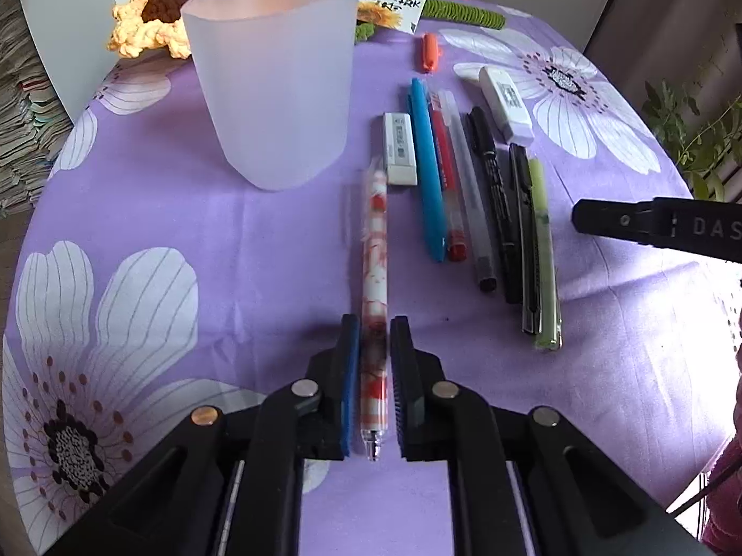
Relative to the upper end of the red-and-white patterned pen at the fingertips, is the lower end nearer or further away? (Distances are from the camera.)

Nearer.

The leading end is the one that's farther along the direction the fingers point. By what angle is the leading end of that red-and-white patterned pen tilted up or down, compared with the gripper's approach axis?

Up by 42°.

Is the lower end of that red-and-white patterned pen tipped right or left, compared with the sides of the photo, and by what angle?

Left by 1°.

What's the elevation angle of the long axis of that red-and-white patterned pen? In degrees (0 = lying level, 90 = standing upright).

4°.

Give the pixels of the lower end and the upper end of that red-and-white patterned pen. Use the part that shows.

373,459 and 376,158

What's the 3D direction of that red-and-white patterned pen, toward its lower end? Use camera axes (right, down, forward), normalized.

x=-0.02, y=0.89, z=-0.45

